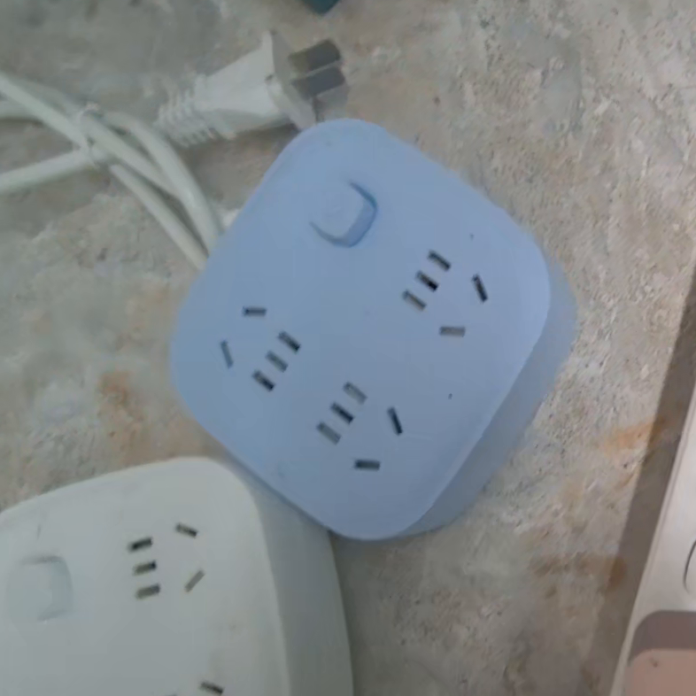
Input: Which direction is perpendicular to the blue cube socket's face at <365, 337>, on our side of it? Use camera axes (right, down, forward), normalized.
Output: x=-0.56, y=-0.16, z=-0.81
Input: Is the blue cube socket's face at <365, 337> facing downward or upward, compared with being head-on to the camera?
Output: Upward
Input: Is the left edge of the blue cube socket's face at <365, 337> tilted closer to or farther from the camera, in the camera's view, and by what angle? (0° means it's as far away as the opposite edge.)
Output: 34° farther from the camera
